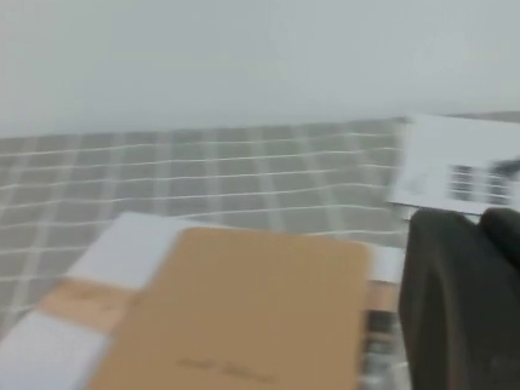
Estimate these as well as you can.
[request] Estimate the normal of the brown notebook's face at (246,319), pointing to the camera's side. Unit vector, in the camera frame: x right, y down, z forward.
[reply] x=-0.01, y=-0.90, z=-0.43
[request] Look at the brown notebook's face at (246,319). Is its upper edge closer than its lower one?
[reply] no
